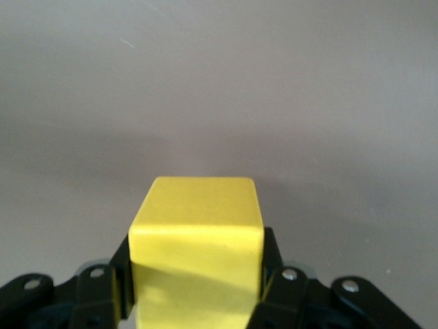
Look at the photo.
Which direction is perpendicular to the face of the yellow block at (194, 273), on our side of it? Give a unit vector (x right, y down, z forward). x=0.00, y=0.30, z=-0.95
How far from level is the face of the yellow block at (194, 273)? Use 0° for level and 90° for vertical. 3°
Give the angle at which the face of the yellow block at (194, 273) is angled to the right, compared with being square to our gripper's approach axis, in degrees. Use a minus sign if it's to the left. 1
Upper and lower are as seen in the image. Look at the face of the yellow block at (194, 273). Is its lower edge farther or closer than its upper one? farther
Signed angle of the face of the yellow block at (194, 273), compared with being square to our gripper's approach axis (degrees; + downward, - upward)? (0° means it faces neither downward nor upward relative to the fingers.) 4
